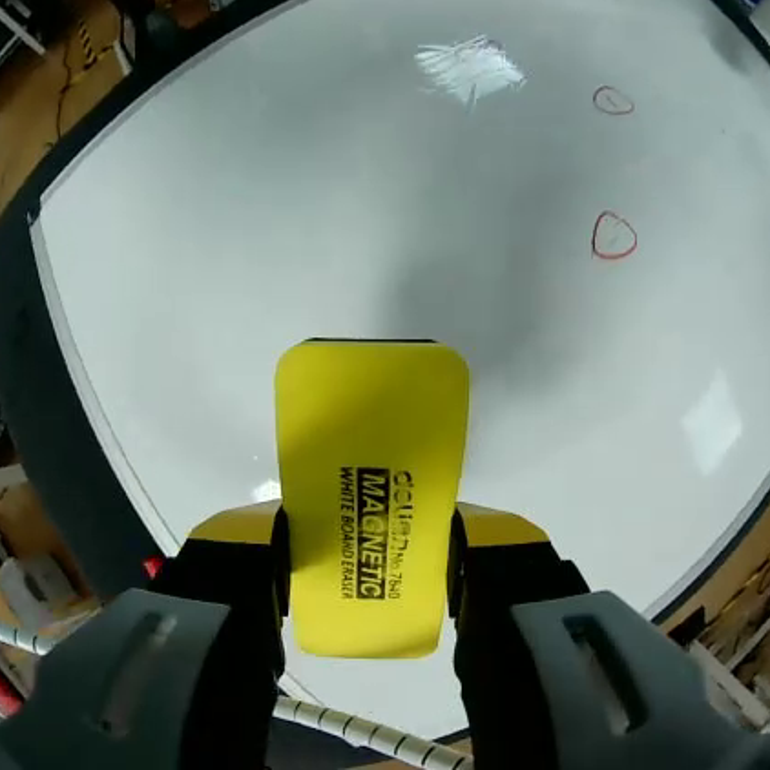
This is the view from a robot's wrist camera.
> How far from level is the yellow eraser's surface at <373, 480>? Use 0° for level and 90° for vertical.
5°
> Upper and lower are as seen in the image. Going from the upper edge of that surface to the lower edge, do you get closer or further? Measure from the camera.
Further
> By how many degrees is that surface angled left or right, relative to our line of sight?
0°
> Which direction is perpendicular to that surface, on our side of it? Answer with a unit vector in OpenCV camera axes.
[0.03, 0.09, -1.00]
